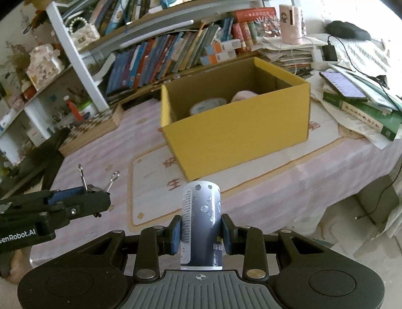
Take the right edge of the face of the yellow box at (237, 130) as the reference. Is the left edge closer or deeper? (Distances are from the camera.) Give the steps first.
Normal (right, down, forward): [0.18, 0.61, -0.77]
Result: Closer
